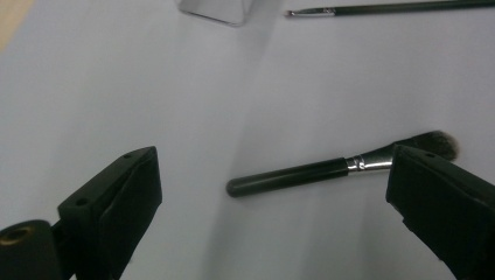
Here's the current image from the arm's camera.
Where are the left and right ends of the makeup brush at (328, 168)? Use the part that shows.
(227, 193) and (454, 137)

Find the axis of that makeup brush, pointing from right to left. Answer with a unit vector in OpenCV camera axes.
[-0.97, 0.24, -0.03]

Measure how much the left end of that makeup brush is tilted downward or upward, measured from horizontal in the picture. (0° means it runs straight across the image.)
Downward by 14 degrees.

